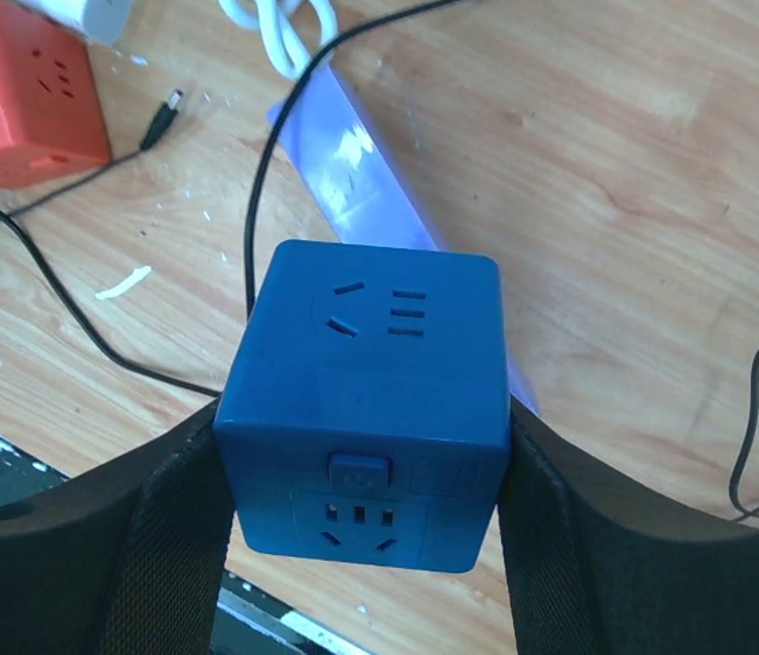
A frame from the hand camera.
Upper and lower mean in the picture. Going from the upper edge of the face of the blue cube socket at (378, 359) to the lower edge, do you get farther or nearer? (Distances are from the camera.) Nearer
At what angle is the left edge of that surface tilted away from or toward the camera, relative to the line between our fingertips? 3 deg toward
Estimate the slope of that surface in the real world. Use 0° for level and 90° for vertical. 50 deg
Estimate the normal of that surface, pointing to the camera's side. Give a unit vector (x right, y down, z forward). (0.03, -0.65, -0.76)
